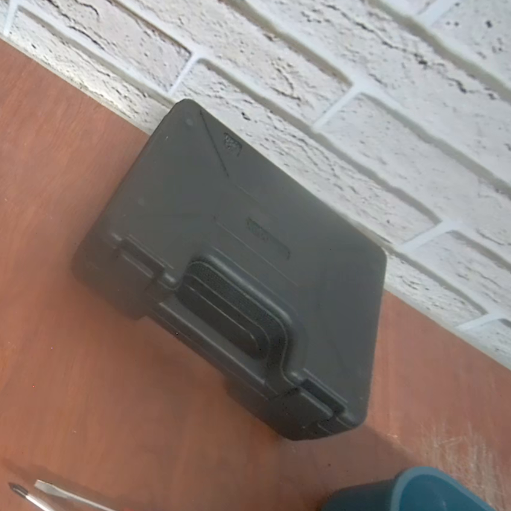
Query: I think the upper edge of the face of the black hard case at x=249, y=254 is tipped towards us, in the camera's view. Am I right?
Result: no
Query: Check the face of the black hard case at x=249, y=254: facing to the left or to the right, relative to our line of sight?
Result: right
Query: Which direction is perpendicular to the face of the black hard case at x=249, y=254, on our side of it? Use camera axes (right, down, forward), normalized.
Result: (0.66, -0.48, -0.58)
